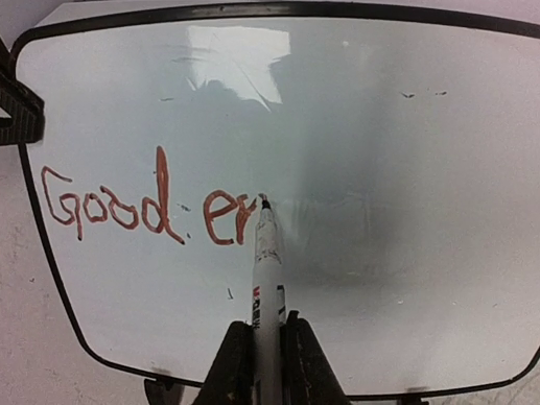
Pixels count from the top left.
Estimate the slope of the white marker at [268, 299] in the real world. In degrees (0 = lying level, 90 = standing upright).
28°
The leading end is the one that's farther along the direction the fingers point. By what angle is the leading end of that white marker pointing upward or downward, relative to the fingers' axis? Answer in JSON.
{"direction": "down", "degrees": 4}
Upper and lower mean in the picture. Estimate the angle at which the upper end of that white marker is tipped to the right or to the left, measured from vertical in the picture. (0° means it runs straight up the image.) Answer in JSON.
{"direction": "right", "degrees": 1}
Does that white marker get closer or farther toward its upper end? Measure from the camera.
farther
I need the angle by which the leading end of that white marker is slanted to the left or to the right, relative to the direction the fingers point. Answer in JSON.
{"direction": "right", "degrees": 1}
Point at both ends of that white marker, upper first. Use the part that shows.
[270, 194] and [267, 404]
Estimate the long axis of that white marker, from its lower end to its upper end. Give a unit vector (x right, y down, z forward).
[0.00, -0.50, 0.87]
